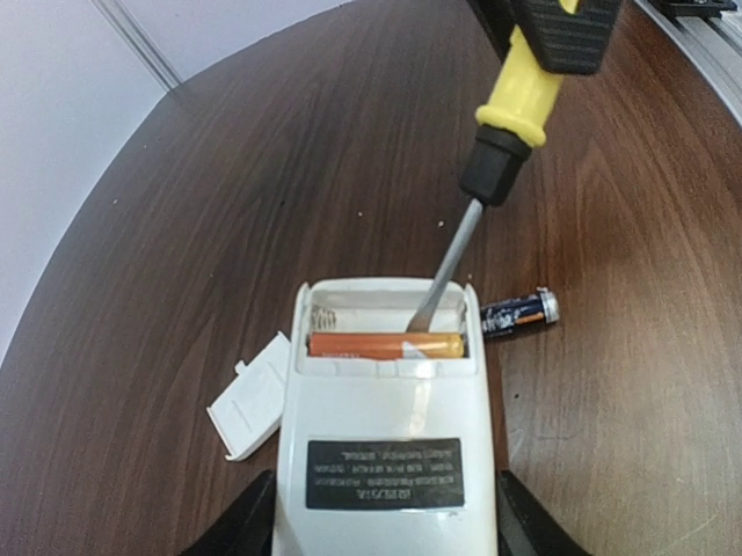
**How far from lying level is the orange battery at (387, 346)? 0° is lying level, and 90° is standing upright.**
22 degrees

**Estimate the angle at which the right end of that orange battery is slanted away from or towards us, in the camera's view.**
0 degrees

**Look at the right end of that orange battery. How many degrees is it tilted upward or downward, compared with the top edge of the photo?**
down by 1 degree

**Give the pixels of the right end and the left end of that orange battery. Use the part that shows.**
(464, 347) and (310, 344)

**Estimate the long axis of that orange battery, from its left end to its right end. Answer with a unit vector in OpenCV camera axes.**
x=1.00, y=0.02, z=-0.04

